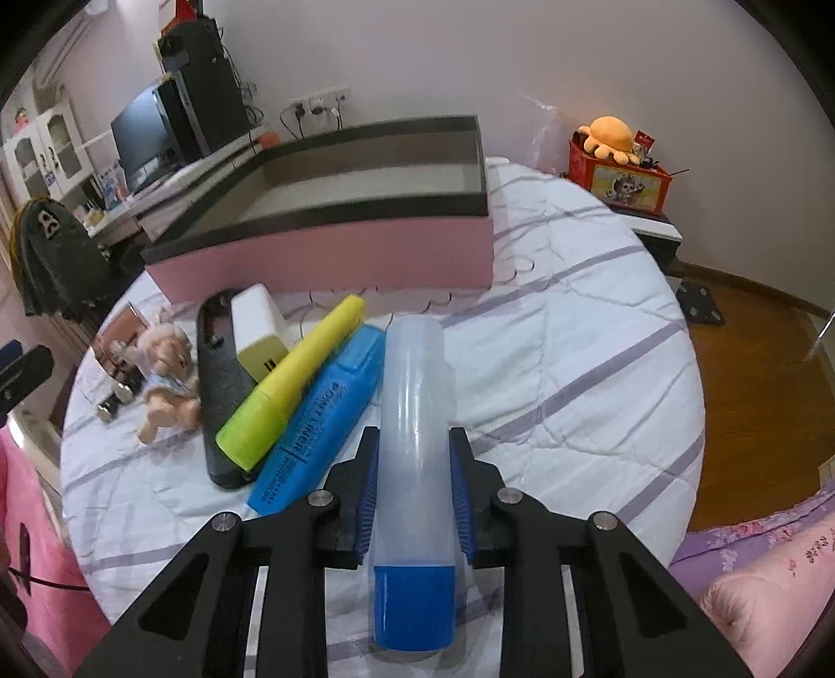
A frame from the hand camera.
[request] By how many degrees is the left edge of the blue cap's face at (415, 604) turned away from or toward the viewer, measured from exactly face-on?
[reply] away from the viewer by 2°
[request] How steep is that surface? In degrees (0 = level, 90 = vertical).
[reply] 8°
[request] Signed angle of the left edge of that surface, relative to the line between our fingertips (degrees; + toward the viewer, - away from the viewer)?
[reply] -2
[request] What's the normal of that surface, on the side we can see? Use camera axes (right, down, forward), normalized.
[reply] [-0.03, -0.73, -0.69]
